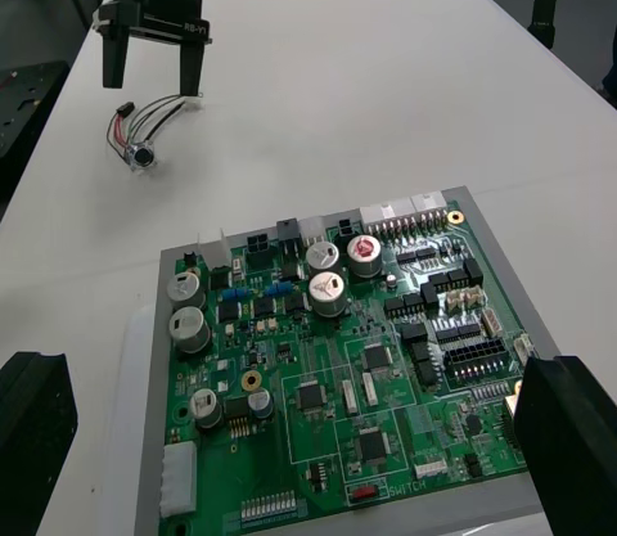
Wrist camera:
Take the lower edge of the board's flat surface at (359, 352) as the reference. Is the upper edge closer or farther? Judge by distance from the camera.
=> Farther
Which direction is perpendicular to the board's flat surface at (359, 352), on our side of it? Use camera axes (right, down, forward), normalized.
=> (-0.16, -0.56, -0.81)
